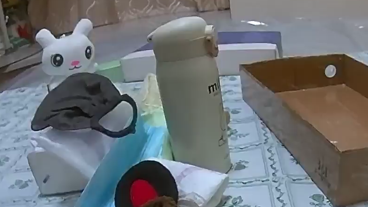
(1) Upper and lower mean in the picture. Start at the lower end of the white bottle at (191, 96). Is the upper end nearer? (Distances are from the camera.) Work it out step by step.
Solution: Ends: upper (180, 17); lower (203, 176)
Axis, lower to upper (right, down, forward): [-0.15, -0.95, -0.27]
Result: yes
